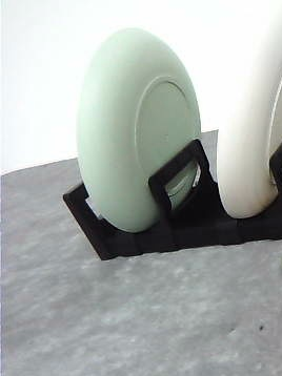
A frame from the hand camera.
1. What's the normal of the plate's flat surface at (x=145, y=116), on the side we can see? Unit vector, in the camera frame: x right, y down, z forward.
x=0.85, y=0.11, z=-0.52
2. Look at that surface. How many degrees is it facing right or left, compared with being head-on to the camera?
59 degrees right
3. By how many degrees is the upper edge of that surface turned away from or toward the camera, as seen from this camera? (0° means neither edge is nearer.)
7 degrees toward the camera
